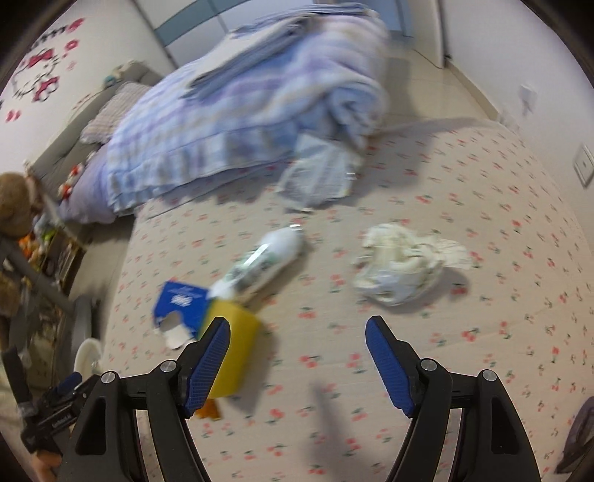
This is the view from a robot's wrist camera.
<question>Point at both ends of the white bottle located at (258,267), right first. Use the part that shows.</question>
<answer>(301,227) and (216,307)</answer>
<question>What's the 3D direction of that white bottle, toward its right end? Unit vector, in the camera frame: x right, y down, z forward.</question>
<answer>[0.72, -0.66, 0.22]</answer>
